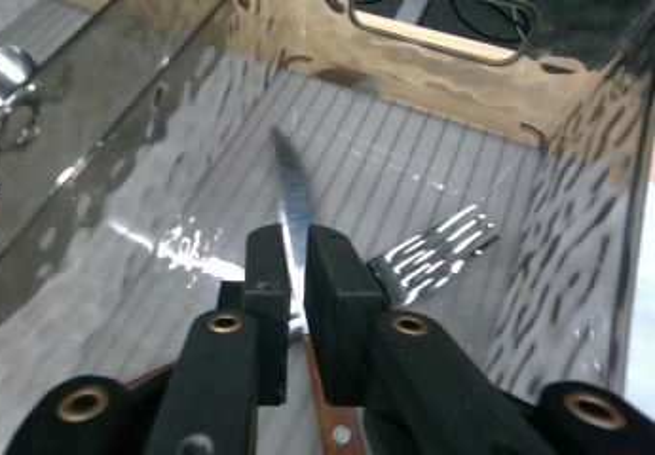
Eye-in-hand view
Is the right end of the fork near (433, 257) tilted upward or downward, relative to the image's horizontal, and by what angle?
32° up.
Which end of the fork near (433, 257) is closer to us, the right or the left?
Left.
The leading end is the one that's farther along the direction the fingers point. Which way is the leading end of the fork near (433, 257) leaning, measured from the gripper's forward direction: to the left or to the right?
Right.
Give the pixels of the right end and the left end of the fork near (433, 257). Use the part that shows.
(491, 222) and (381, 289)
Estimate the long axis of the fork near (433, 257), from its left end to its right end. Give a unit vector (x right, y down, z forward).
x=0.82, y=-0.46, z=0.35
